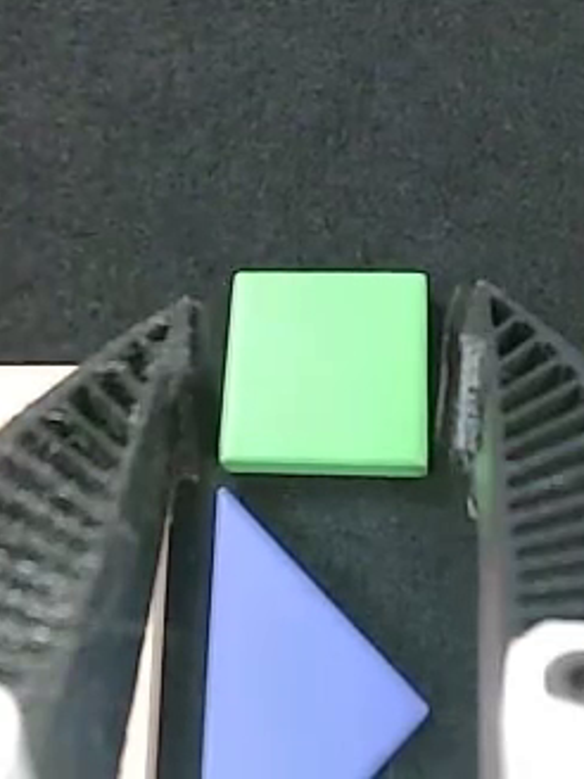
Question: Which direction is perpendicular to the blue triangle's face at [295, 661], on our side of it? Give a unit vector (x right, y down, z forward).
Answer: x=-0.11, y=-0.24, z=-0.96

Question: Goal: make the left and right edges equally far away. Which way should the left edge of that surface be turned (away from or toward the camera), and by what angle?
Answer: turn it 6 degrees toward the camera

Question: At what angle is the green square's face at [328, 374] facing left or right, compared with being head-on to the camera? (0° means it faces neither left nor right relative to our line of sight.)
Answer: 1 degree left

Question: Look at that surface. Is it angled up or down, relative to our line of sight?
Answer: up

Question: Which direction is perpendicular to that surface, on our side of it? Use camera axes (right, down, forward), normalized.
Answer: x=-0.05, y=-0.22, z=-0.97

